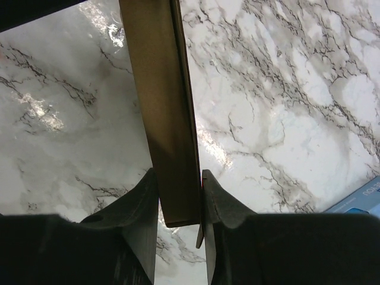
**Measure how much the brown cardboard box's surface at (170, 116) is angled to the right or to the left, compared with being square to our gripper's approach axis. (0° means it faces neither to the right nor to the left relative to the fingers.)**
Right by 4°

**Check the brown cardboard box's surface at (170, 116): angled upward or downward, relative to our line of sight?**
Down

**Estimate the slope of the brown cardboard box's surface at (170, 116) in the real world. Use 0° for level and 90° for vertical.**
14°

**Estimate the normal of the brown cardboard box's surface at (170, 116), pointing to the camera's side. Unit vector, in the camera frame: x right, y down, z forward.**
[0.05, 0.31, -0.95]

